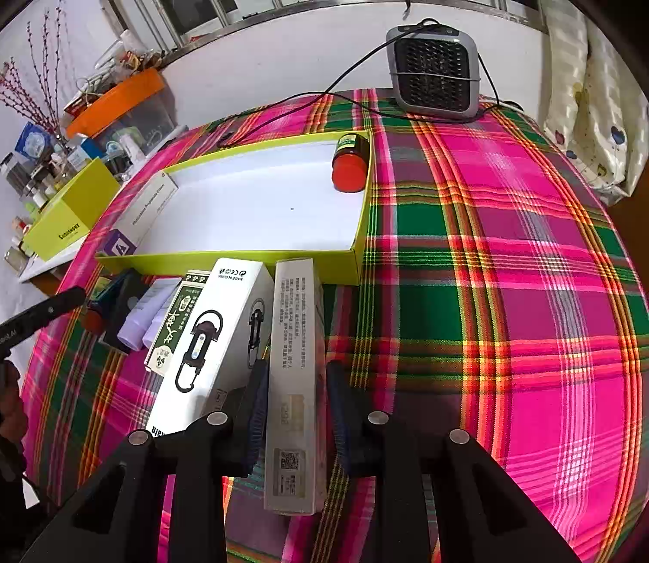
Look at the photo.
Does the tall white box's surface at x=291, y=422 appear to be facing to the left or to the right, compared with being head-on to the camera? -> left
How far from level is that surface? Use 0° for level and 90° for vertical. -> 4°
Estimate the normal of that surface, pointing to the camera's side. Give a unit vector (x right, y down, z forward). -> x=-0.13, y=-0.58, z=-0.81
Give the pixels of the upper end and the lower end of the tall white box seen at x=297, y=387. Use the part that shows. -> x=299, y=258 and x=295, y=514
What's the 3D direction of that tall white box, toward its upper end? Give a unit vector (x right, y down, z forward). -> x=-0.04, y=-0.81, z=0.59
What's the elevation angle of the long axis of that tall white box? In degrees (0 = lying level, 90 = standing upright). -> 1°
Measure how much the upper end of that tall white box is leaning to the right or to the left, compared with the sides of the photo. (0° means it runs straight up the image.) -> 1° right
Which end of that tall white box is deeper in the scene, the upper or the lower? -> upper
